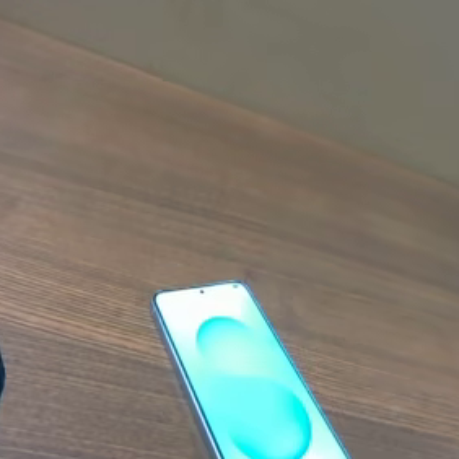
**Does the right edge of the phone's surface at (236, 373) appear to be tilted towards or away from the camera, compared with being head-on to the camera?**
away

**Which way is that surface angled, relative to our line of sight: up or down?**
up

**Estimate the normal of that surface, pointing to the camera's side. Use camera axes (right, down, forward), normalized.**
x=0.32, y=-0.74, z=-0.59

